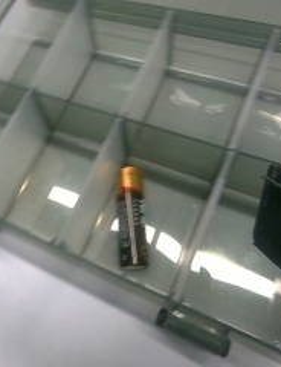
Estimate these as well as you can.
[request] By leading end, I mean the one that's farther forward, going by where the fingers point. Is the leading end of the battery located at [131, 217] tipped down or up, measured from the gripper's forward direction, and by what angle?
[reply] 57° up.
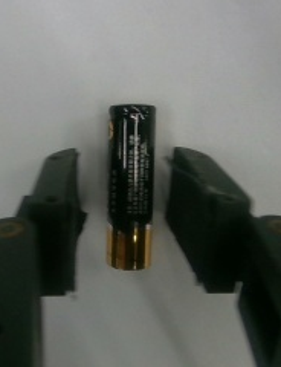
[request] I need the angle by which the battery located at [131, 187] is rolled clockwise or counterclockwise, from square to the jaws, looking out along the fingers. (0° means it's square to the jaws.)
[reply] 0°.
